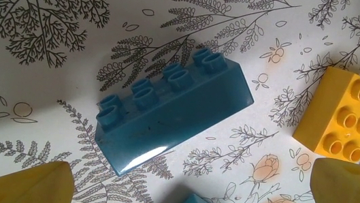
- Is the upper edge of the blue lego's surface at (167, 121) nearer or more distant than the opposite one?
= nearer
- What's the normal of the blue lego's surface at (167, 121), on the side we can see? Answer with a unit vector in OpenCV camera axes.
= [0.21, 0.29, -0.93]
